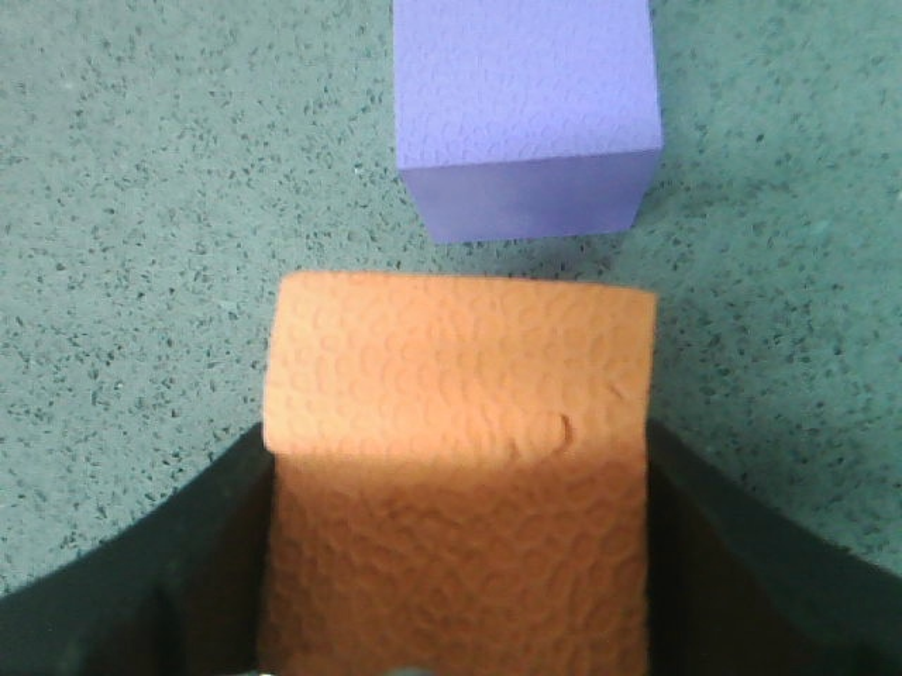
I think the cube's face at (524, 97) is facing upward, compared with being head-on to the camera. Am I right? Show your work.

Normal (right, down, forward): x=-0.14, y=-0.18, z=-0.97
Result: yes

